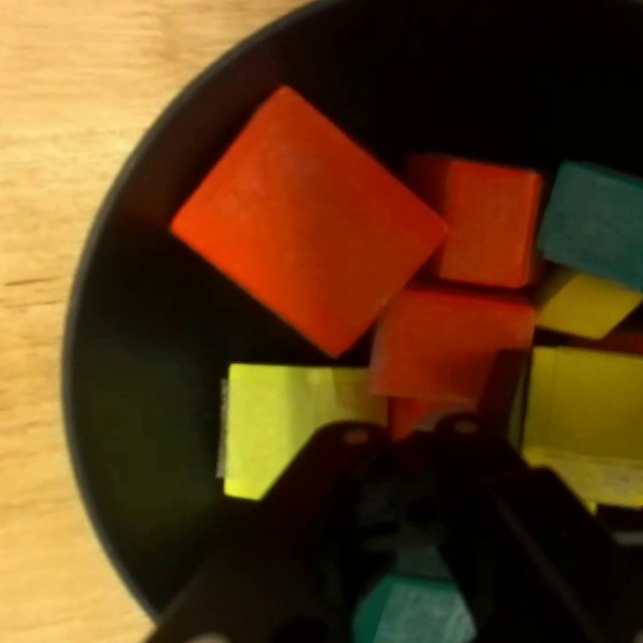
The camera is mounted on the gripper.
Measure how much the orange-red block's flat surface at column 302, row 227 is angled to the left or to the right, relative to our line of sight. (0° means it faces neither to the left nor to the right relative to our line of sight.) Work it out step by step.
Normal (right, down, forward): [-0.10, 0.24, -0.96]
Result: 7 degrees left
